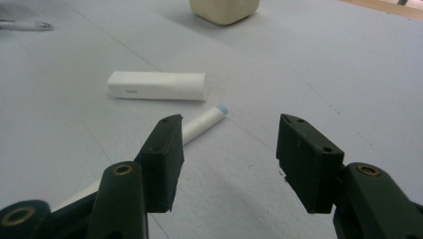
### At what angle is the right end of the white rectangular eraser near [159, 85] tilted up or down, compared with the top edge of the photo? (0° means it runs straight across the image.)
2° down

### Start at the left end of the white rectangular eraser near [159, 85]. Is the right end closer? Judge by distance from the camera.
yep

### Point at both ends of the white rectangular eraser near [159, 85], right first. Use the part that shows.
[207, 87] and [107, 83]

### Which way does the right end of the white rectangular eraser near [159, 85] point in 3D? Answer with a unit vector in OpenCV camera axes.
x=0.99, y=0.06, z=-0.12

